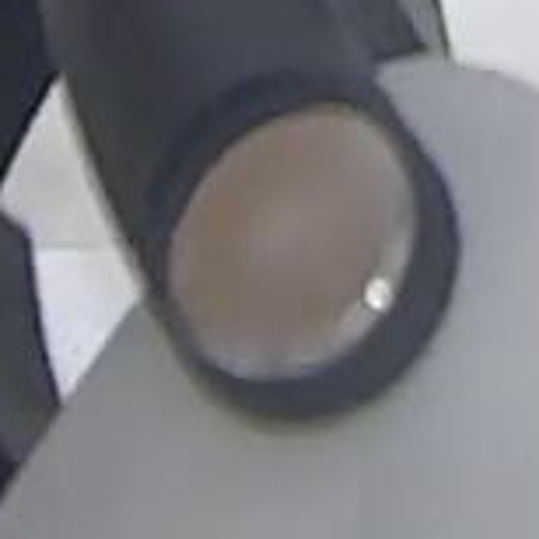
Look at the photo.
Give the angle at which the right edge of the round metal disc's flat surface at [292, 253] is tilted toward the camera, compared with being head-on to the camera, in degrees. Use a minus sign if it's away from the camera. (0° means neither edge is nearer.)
20
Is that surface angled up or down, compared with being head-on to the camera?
up
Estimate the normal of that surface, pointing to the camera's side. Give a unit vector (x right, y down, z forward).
x=-0.32, y=-0.41, z=-0.86
